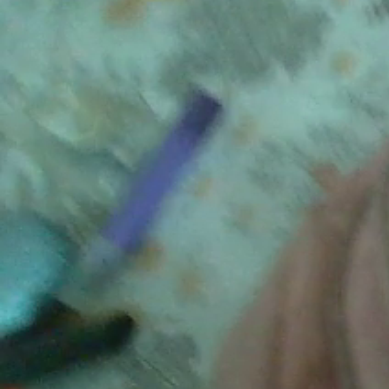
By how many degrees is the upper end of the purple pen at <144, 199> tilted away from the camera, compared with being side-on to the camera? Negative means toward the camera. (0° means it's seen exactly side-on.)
6
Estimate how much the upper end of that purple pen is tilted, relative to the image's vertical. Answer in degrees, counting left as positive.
-34
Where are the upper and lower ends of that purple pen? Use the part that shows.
<213, 97> and <73, 304>
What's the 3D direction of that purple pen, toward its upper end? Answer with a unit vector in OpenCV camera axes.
x=0.53, y=-0.84, z=0.14
